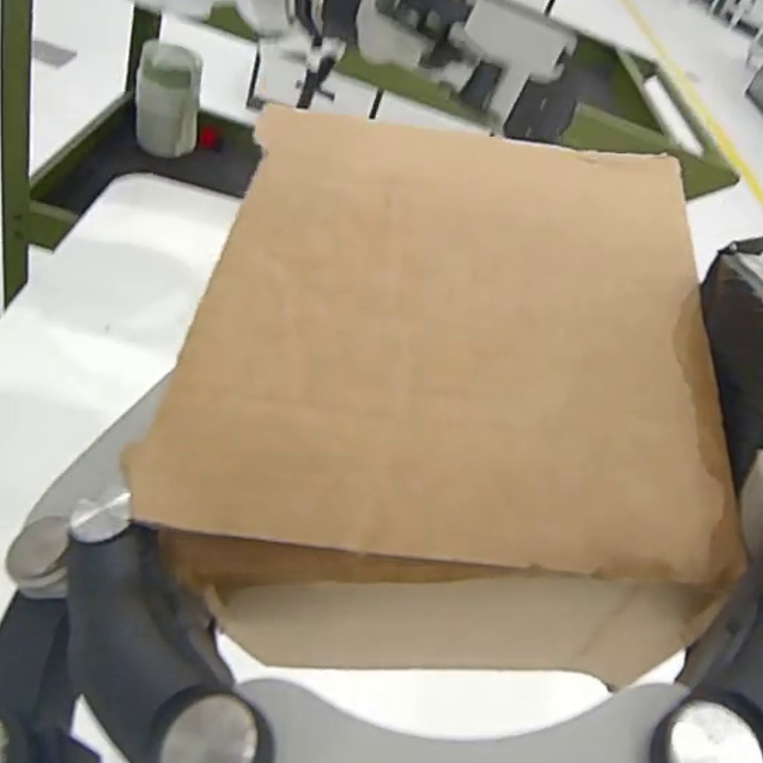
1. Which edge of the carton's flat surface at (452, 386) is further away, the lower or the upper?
Upper
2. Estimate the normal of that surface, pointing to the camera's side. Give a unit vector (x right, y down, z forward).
x=-0.04, y=-0.50, z=-0.87
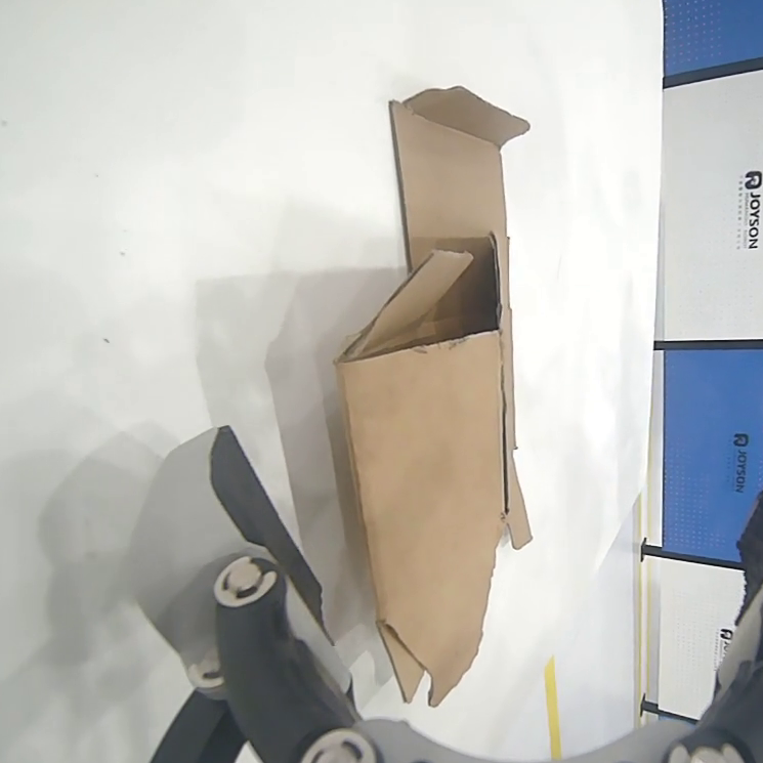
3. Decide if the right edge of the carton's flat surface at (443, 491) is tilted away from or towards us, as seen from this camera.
Away
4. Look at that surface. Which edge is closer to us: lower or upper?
Upper
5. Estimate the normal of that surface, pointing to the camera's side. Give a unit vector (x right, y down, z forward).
x=0.72, y=0.08, z=-0.69
